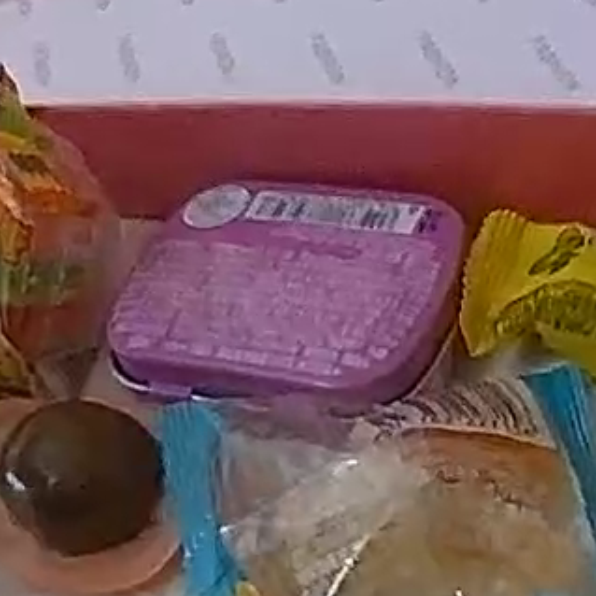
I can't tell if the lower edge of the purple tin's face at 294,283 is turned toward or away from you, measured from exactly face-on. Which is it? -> toward
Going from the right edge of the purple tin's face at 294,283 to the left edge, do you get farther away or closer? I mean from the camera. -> farther away
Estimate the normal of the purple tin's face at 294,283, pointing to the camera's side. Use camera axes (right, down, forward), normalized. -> (-0.23, -0.70, -0.68)
